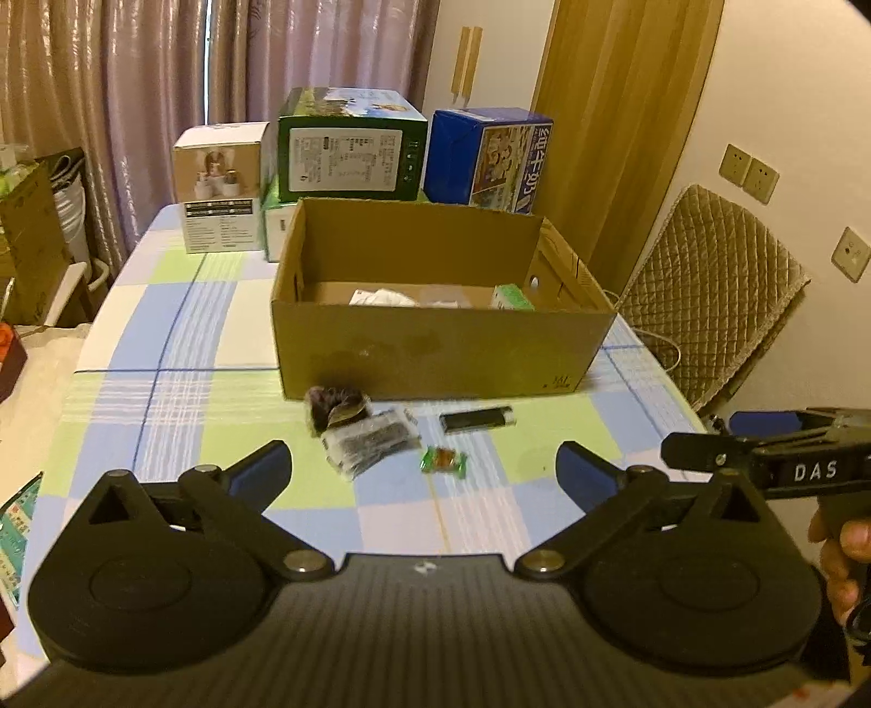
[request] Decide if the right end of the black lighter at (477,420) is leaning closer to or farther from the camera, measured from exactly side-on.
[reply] farther from the camera
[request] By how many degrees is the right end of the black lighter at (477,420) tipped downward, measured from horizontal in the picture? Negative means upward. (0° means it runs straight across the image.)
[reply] -7
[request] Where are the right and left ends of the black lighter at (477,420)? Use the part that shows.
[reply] (514,415) and (439,424)
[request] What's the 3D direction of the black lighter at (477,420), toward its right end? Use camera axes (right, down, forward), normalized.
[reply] (0.96, -0.06, 0.28)
